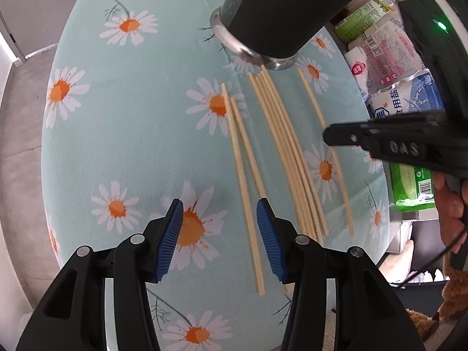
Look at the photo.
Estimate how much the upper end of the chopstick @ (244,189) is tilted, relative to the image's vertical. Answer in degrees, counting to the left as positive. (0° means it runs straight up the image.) 10
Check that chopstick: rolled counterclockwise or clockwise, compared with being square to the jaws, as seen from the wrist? CCW.
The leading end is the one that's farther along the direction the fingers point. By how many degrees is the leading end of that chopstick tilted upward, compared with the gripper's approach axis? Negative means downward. 65
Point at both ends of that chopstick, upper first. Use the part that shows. (223,83) and (261,295)
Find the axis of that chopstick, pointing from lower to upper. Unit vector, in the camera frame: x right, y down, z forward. (-0.18, -0.98, 0.05)
